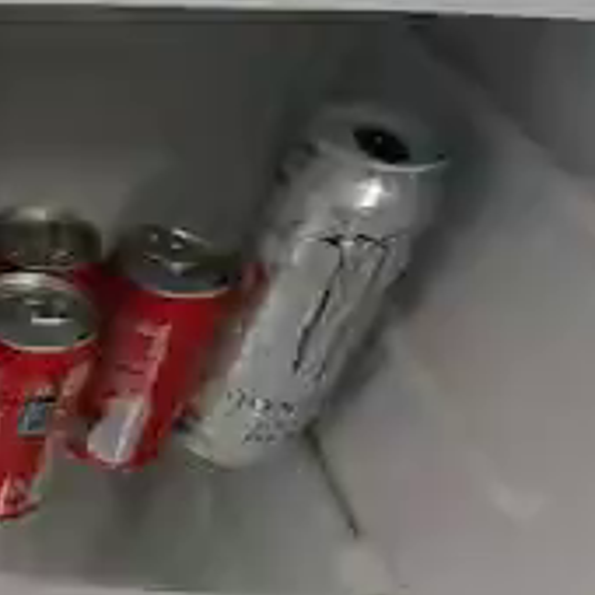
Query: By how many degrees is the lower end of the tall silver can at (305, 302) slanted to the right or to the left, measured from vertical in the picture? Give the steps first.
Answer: Ends: lower (227, 467); upper (395, 109)
Result: 25 deg left
